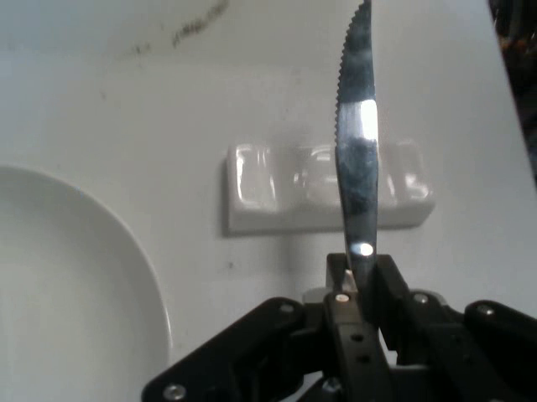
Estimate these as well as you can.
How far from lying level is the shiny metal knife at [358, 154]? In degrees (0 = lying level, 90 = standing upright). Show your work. Ends: upper [356, 1]; lower [361, 299]
Axis, lower to upper (right, down, forward): [0.00, -1.00, 0.09]
Up: [0.10, -0.38, -0.92]
Result: 17 deg
